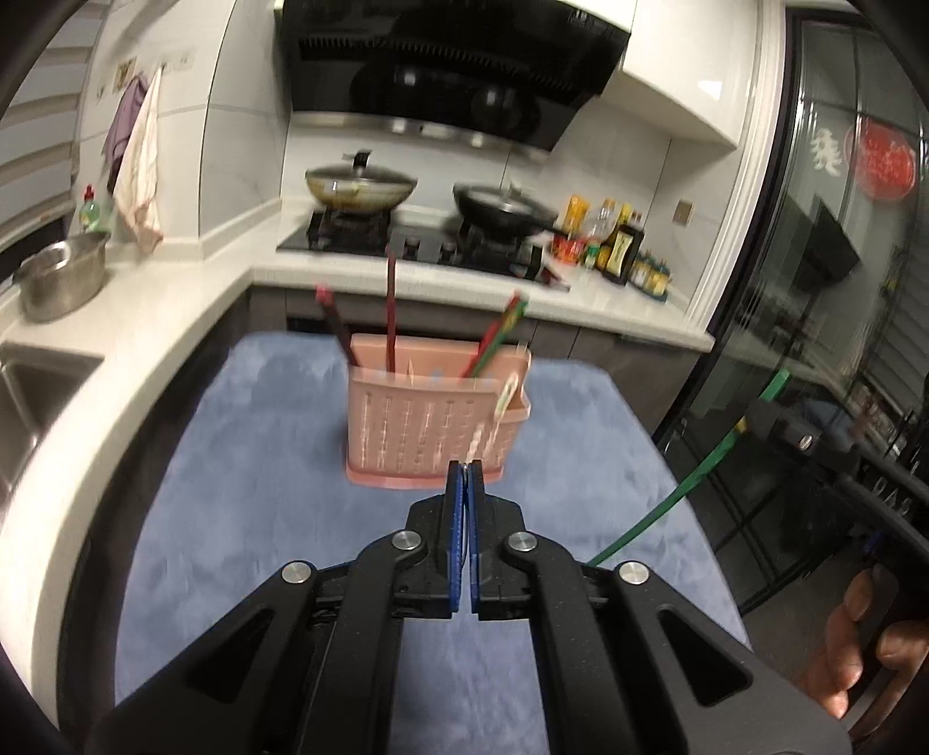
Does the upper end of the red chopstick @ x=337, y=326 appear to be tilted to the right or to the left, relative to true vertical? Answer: Left
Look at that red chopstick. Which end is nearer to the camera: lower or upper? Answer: Upper
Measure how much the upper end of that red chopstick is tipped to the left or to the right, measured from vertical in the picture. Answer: Left by 24°
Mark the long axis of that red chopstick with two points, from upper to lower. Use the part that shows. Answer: x=320, y=286 and x=356, y=367
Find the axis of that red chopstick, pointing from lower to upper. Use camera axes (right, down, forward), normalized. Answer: (-0.10, -0.64, -0.77)
